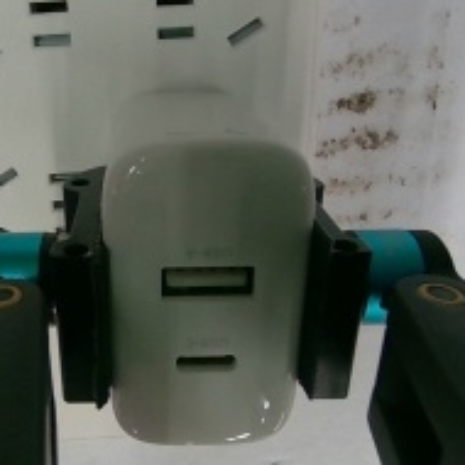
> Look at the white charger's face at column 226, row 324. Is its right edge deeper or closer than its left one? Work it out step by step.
Normal (right, down, forward): x=0.20, y=0.35, z=-0.92
Result: deeper
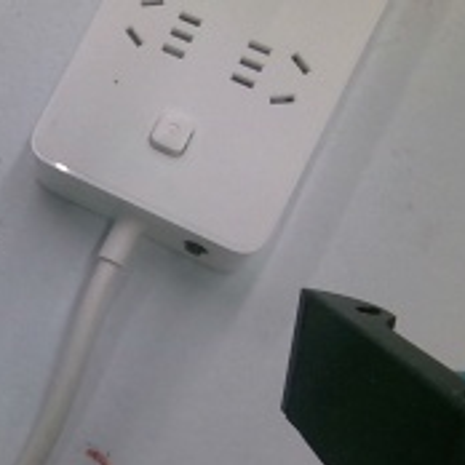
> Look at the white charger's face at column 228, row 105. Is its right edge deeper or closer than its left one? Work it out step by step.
Normal (right, down, forward): x=0.22, y=-0.26, z=-0.94
Result: deeper
